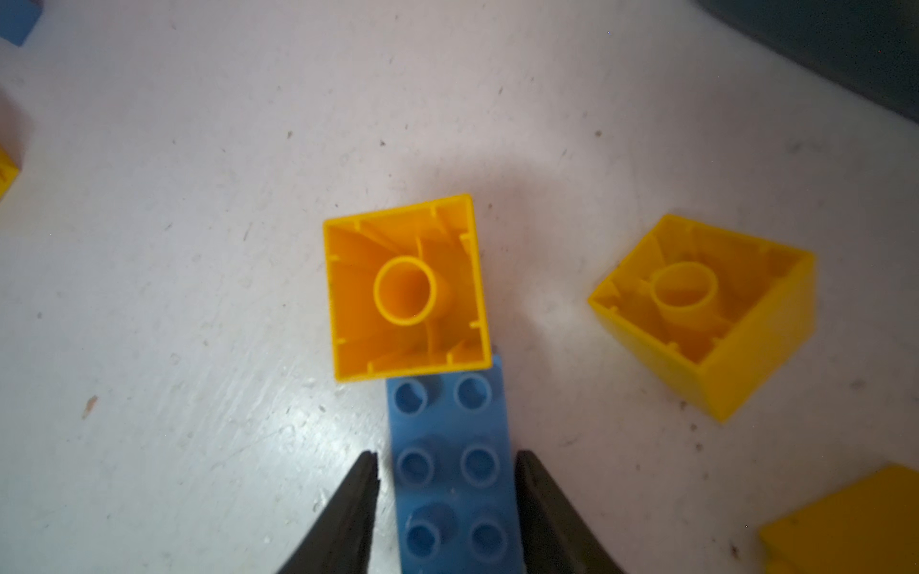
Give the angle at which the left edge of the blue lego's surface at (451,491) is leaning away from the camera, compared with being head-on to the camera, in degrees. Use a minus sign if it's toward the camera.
6
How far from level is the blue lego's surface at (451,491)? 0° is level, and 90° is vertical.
3 degrees
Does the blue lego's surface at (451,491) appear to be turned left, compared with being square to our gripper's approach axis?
Yep
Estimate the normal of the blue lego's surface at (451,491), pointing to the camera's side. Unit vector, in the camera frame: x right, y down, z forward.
(-0.06, -0.06, -1.00)
